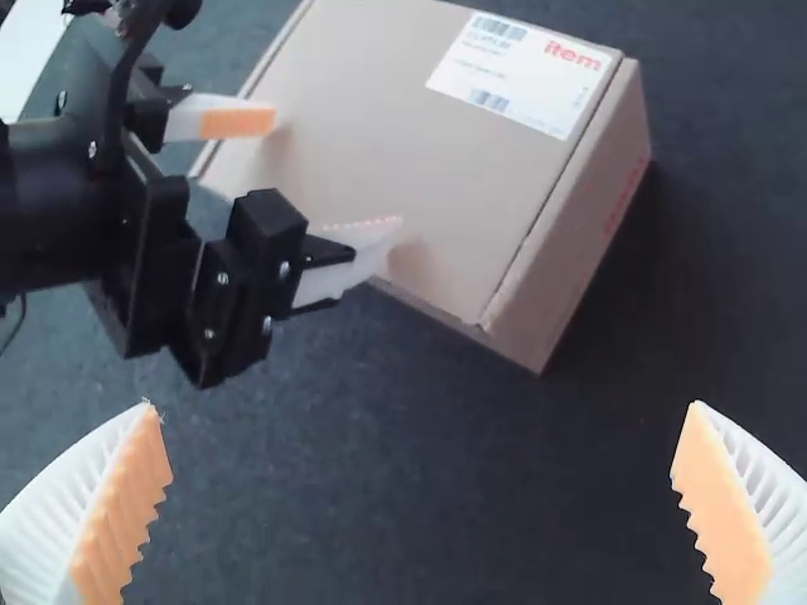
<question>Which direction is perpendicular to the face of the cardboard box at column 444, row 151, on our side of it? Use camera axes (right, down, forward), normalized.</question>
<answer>(-0.37, -0.25, -0.89)</answer>
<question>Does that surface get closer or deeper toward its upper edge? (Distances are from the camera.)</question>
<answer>Deeper</answer>
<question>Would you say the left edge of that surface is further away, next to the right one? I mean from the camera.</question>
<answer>Yep</answer>
